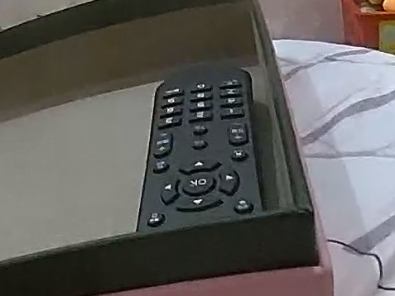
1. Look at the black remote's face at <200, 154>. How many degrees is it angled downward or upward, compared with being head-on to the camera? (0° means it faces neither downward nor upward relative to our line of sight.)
up by 55 deg
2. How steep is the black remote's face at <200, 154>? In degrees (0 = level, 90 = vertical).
4 deg
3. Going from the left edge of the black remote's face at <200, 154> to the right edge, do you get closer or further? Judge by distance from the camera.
closer
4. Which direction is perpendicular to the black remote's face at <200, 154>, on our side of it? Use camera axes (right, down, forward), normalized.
x=-0.20, y=-0.81, z=-0.56
